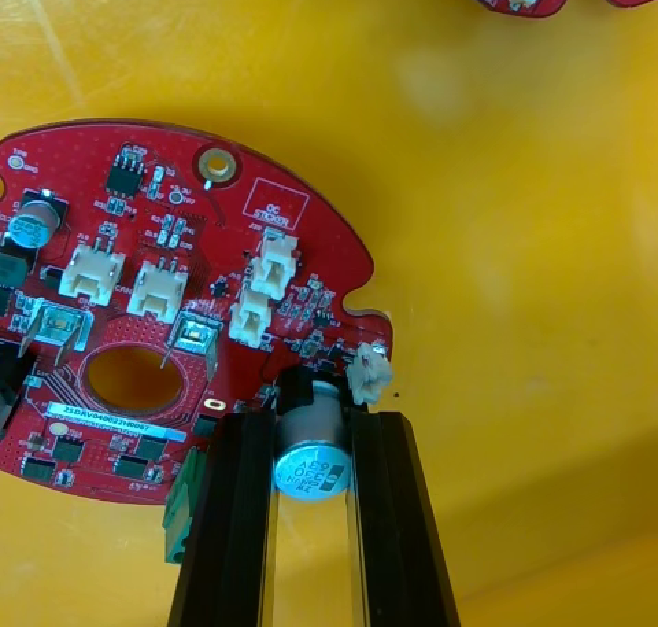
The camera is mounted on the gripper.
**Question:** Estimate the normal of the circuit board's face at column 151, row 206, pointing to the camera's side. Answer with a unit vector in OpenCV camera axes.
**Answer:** x=0.14, y=0.60, z=-0.79

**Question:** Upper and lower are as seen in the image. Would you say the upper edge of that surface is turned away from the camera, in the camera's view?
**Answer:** No.

